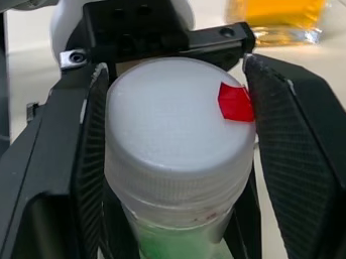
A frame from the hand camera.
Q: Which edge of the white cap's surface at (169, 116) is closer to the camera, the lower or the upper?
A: lower
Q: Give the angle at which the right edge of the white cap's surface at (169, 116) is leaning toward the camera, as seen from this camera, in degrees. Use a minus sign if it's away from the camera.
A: -1
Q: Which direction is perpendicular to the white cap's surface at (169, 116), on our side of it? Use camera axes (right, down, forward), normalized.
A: x=0.02, y=-0.62, z=-0.79
